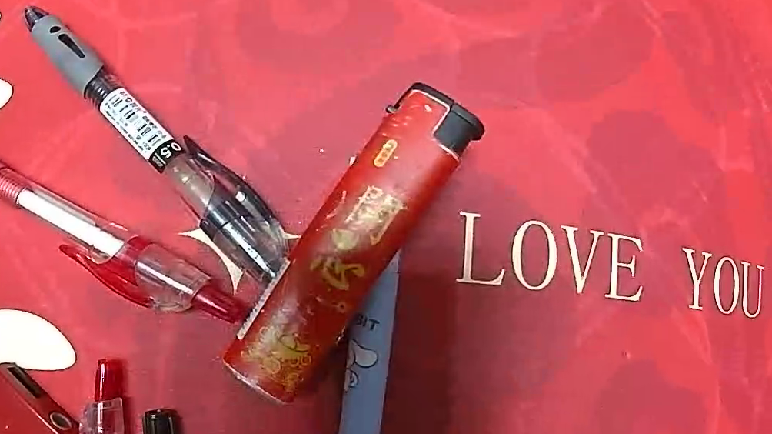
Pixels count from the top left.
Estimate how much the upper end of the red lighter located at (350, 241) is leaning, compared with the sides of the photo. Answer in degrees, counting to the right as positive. 33
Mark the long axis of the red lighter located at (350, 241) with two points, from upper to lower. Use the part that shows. (447, 97) and (256, 390)
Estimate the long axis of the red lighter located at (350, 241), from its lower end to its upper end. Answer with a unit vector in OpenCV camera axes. x=0.54, y=-0.83, z=0.11
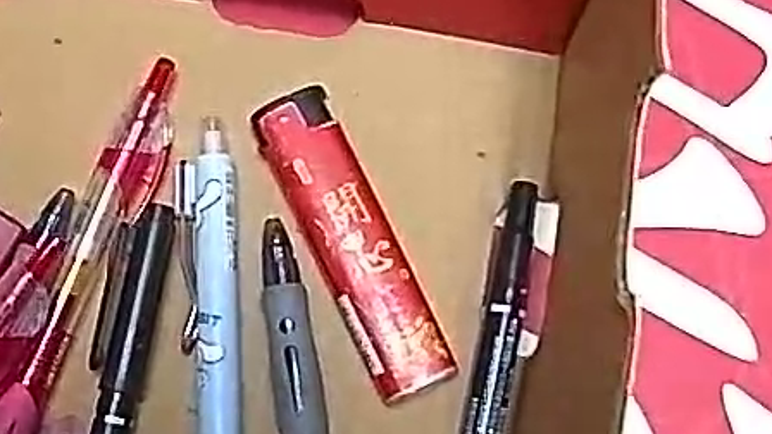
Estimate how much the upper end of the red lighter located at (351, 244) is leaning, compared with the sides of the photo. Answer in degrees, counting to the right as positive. -26
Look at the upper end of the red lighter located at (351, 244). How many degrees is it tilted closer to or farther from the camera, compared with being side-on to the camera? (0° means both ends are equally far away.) Farther by 7°.
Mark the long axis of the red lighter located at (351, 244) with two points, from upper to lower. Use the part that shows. (278, 98) and (421, 391)
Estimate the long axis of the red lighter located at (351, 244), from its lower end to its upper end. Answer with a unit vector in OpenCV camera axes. x=-0.44, y=-0.89, z=0.13
